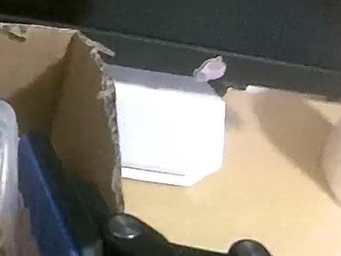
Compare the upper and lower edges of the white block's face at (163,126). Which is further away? Lower.
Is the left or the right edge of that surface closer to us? Left.
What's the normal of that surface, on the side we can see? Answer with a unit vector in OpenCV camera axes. x=0.25, y=0.68, z=-0.69
